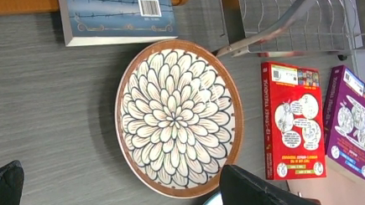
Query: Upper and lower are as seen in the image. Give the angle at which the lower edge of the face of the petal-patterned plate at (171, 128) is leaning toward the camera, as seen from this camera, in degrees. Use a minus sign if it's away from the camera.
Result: 8
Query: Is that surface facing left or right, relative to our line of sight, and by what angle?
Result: Right by 35 degrees
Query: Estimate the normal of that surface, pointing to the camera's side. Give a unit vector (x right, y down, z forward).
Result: (0.60, -0.17, -0.78)
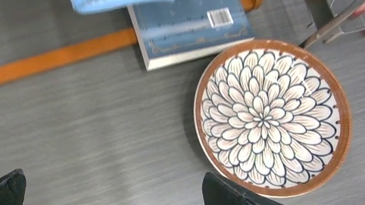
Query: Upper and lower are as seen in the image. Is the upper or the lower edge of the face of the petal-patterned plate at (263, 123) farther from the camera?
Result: The upper edge
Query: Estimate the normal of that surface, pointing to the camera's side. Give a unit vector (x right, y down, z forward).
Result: (0.24, -0.30, -0.92)
